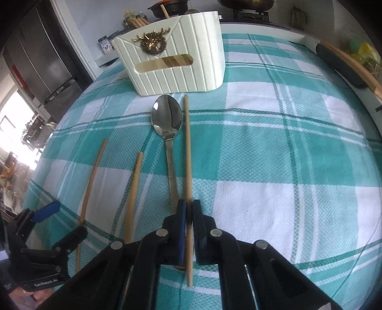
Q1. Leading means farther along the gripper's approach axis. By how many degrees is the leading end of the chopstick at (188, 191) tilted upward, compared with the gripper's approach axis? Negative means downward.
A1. 45

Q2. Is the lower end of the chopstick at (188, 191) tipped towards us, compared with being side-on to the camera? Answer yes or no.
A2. Yes

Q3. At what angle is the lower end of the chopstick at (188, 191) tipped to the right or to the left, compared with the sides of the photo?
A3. 1° to the right

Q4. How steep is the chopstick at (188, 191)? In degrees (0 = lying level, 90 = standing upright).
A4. 0°

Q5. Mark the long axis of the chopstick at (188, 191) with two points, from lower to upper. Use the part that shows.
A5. (190, 286) and (187, 94)

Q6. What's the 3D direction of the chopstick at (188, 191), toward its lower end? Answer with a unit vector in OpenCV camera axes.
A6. (0.02, 0.83, -0.55)

